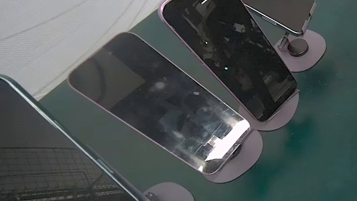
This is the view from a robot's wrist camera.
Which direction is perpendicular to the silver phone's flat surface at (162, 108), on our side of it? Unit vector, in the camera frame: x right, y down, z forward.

x=-0.09, y=-0.17, z=-0.98

